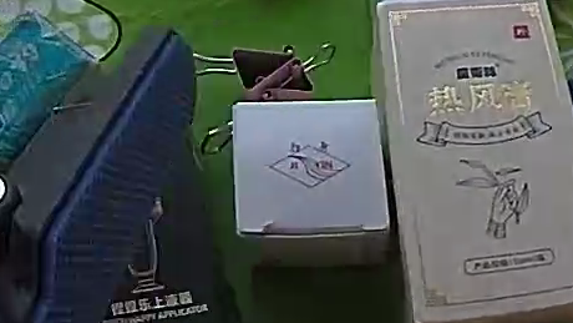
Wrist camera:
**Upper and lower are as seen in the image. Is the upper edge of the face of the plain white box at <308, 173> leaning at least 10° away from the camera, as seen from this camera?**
yes

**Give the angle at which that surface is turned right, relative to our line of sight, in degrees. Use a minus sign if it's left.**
0

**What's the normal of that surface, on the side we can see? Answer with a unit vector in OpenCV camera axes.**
(-0.03, -0.34, -0.94)

